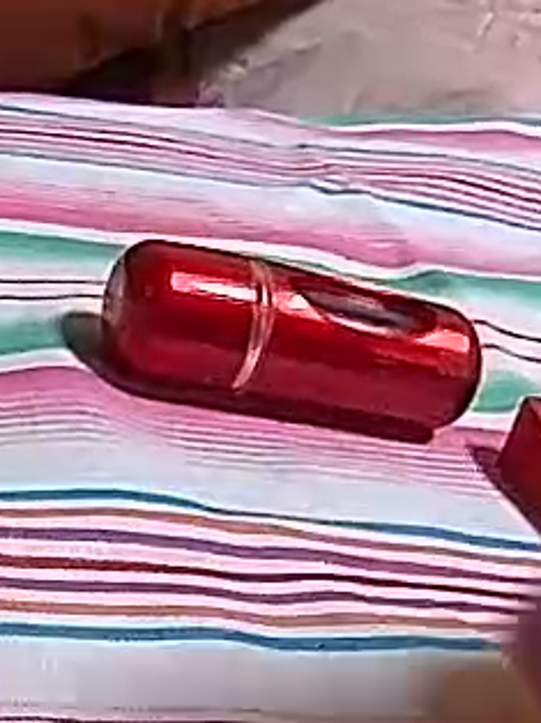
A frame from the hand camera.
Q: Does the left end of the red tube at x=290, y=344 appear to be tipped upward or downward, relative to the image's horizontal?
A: Up
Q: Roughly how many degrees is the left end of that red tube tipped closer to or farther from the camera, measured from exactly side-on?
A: 24° closer
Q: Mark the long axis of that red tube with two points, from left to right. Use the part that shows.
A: x=102, y=308 and x=477, y=385
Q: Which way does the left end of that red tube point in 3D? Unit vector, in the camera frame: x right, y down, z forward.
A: [-0.91, -0.17, -0.38]
